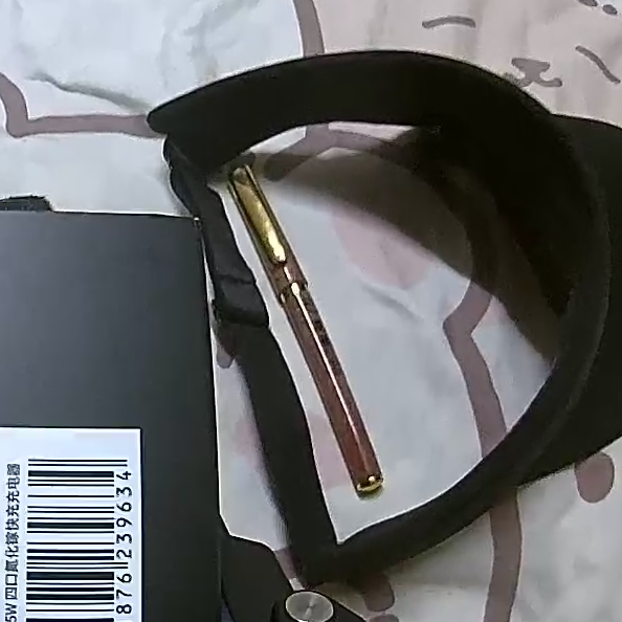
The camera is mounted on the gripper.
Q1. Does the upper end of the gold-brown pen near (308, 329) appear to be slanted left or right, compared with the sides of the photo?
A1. Left

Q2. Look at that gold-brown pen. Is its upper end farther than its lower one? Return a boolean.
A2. True

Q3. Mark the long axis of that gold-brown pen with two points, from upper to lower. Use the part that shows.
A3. (233, 167) and (372, 495)

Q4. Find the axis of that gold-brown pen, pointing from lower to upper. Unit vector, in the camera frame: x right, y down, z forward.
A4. x=-0.39, y=-0.87, z=0.30

